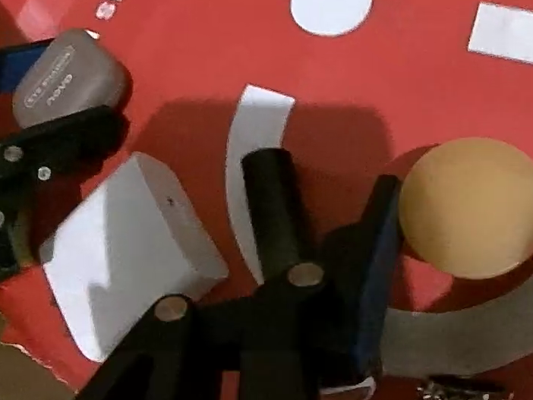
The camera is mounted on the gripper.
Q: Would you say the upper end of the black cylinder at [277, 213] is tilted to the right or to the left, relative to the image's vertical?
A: left
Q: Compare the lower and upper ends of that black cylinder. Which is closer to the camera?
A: lower
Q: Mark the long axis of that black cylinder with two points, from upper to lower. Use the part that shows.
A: [266, 147] and [291, 279]
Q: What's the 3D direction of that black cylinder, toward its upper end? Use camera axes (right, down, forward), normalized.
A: [-0.14, -0.94, 0.32]
